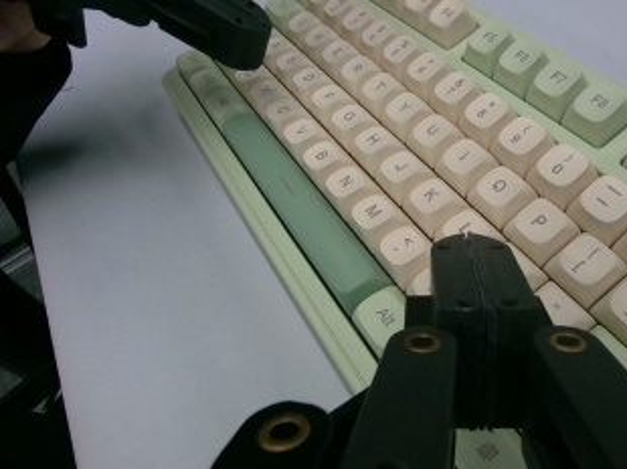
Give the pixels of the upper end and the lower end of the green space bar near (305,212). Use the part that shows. (232,116) and (370,299)
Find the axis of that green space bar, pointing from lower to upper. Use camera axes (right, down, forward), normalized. [-0.44, -0.62, 0.65]
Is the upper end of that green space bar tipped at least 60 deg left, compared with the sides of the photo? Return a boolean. False
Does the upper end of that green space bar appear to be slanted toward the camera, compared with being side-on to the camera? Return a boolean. False
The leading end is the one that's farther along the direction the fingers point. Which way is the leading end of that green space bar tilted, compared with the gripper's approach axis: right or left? Left.
